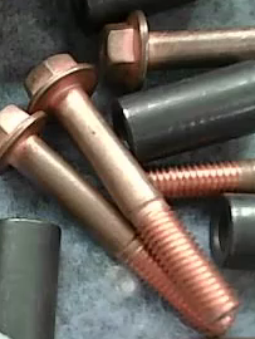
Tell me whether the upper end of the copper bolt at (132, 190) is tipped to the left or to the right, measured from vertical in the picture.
Left
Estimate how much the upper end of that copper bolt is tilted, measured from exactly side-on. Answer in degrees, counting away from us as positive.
13
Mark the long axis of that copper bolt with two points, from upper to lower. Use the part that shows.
(43, 61) and (227, 327)
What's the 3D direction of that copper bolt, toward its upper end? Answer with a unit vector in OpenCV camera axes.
x=-0.54, y=-0.80, z=0.24
